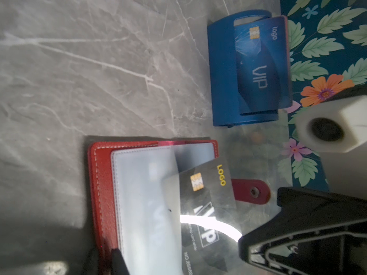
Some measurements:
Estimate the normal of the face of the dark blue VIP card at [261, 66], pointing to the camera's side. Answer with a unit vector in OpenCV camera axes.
x=0.17, y=-0.07, z=-0.98
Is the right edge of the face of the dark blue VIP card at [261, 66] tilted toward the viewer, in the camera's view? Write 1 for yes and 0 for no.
0
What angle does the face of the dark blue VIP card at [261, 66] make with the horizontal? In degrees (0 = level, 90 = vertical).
50 deg
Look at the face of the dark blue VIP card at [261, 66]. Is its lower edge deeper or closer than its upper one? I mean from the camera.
Closer
